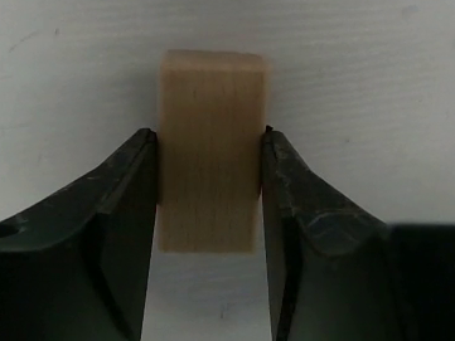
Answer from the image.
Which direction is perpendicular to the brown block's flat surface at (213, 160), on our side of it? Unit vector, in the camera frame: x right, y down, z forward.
x=0.03, y=0.41, z=-0.91
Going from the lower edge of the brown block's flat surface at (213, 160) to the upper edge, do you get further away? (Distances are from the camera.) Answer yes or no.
No
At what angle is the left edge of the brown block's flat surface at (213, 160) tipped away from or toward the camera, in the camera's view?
0°
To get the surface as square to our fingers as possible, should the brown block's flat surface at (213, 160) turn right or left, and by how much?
Turn it left by 3°
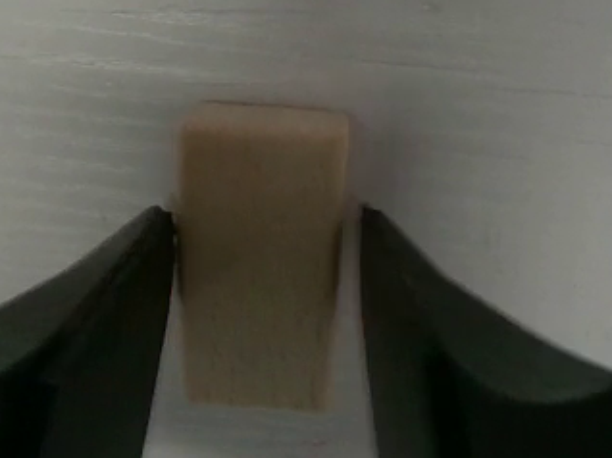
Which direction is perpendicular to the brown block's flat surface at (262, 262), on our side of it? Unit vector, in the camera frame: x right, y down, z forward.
x=-0.03, y=0.42, z=-0.91
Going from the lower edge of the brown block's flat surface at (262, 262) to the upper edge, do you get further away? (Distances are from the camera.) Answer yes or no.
No
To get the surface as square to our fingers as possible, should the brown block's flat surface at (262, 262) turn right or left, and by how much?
Turn it right by 3°
